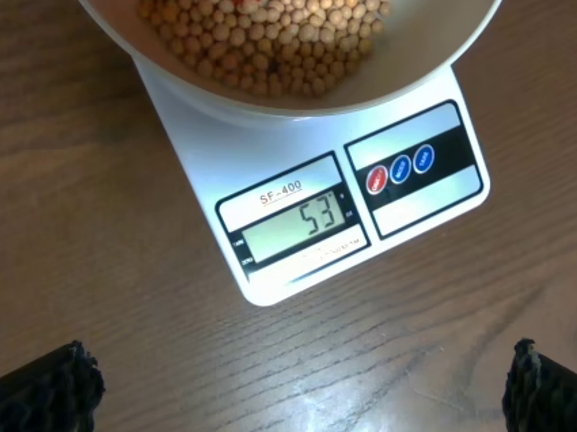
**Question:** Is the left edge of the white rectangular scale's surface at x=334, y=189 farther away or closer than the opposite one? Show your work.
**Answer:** Normal (right, down, forward): (0.14, 0.10, -0.98)
Result: closer

